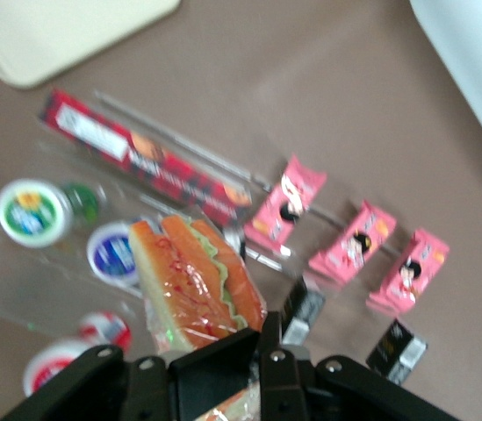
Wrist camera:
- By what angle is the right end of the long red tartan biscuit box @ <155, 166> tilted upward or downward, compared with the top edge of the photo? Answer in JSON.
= {"direction": "down", "degrees": 28}
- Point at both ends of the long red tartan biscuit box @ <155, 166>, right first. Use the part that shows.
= <245, 214> and <43, 106>
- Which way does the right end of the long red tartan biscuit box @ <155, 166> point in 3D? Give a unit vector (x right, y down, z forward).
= x=0.88, y=0.47, z=0.05
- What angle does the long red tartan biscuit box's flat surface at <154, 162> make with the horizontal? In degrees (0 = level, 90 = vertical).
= 3 degrees
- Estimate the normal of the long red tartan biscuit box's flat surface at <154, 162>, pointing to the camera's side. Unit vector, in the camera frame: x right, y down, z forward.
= x=-0.01, y=0.12, z=-0.99
